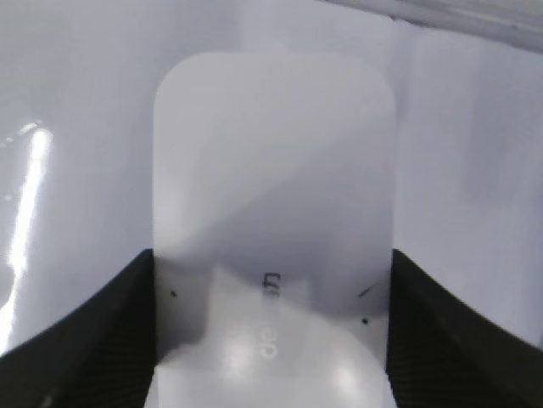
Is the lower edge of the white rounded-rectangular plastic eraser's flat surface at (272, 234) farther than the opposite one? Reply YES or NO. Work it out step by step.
Normal (right, down, forward): x=-0.03, y=0.13, z=-0.99
Result: YES
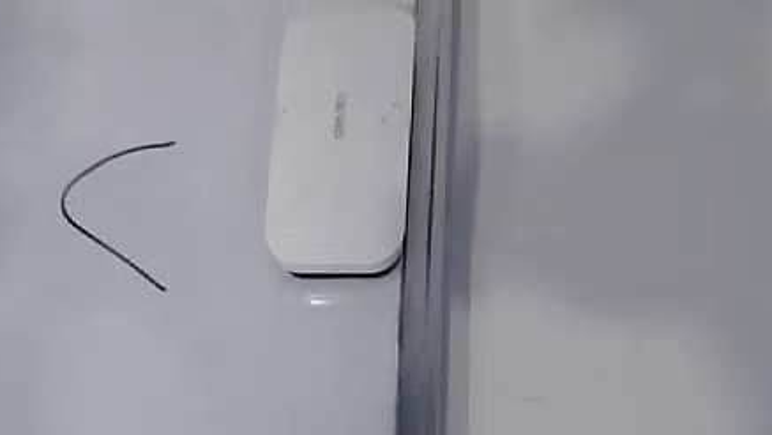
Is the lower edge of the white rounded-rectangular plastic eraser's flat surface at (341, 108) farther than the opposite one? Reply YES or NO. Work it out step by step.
Normal (right, down, forward): x=-0.08, y=-0.52, z=-0.85
Result: NO
